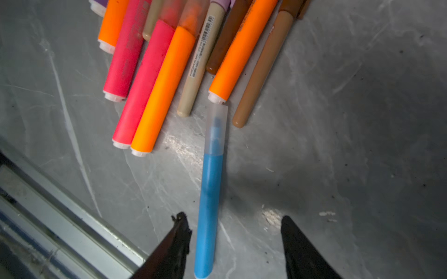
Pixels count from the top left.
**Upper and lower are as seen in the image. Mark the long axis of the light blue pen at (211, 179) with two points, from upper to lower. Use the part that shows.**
(218, 104) and (202, 278)

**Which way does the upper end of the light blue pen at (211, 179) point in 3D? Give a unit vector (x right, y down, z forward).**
(0.10, -0.99, -0.11)

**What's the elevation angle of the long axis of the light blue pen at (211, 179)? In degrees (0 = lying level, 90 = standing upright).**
0°

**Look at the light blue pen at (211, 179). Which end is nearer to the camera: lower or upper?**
Upper

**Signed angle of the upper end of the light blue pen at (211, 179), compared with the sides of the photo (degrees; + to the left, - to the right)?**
-5

